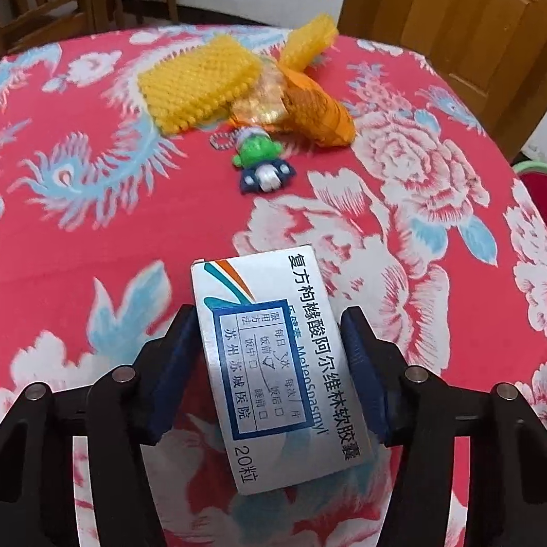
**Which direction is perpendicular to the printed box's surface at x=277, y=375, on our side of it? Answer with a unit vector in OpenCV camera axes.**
[0.11, -0.35, -0.93]

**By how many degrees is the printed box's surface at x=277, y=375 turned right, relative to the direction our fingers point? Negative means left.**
7

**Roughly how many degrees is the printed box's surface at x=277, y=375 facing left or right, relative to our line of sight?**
Right by 7 deg.

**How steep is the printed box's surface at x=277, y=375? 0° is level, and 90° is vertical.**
6 deg.

